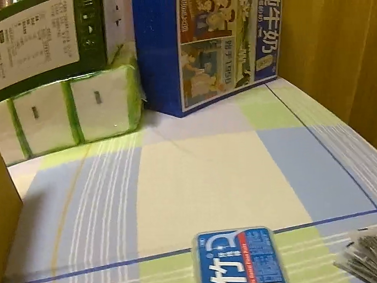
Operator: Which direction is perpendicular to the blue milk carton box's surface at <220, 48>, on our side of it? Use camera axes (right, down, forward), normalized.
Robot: (0.71, 0.26, -0.65)
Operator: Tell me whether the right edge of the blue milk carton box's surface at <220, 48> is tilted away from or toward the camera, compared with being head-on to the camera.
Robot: Away.
